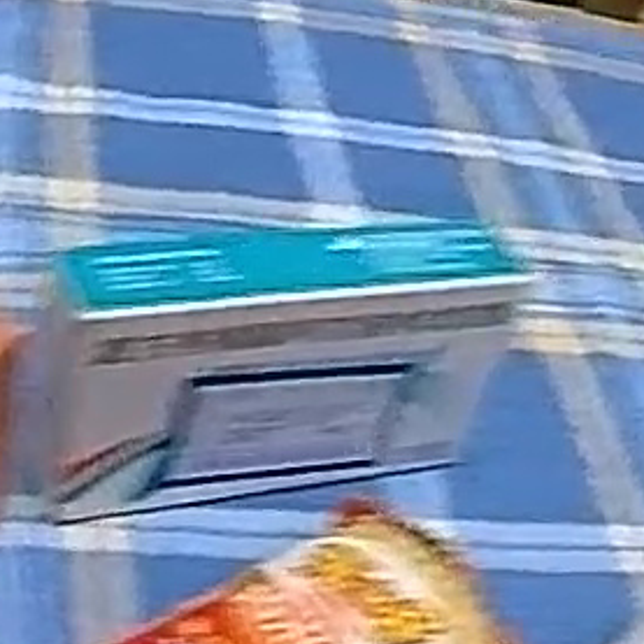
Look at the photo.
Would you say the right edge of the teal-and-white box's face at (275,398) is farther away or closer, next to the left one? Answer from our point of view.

Farther away

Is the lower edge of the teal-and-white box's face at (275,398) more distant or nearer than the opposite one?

More distant

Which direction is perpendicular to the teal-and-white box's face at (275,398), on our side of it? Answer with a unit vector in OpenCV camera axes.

(0.40, 0.61, -0.68)

